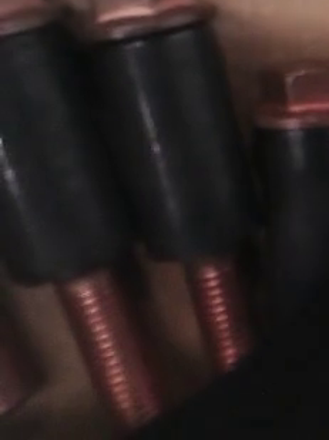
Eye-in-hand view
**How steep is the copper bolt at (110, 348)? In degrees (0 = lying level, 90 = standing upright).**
1°

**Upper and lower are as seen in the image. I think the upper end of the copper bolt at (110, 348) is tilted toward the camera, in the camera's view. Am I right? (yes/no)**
Yes

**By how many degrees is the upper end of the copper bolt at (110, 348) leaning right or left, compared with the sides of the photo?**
Left by 20°

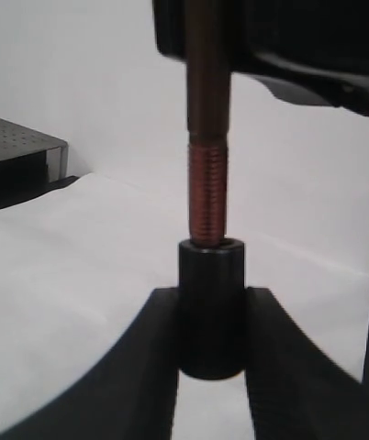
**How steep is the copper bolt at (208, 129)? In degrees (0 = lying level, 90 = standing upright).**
75°

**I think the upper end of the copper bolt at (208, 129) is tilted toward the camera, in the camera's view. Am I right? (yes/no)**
Yes

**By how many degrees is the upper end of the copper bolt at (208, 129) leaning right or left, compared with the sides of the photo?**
Left by 1°

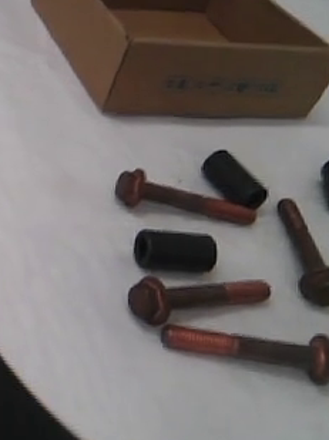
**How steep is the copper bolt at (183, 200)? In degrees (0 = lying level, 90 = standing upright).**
7°

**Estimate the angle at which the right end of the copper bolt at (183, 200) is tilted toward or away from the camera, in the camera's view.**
Away from the camera by 27°

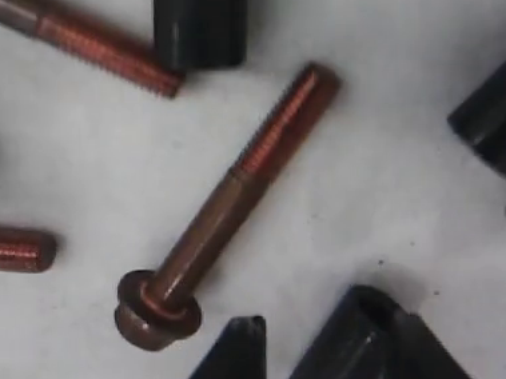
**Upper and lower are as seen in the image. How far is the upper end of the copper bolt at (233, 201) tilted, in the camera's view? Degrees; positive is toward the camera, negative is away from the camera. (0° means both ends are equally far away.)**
26

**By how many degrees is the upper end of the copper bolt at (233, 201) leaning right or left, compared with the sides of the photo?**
Right by 36°

